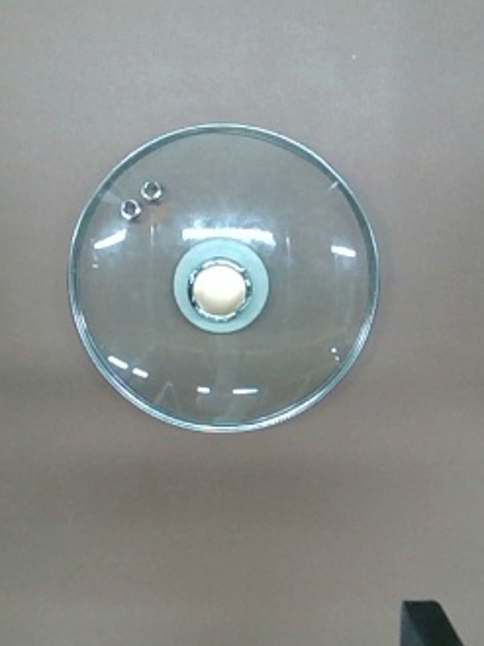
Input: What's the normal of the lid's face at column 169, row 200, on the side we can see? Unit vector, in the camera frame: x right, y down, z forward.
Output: (0.01, 0.15, -0.99)
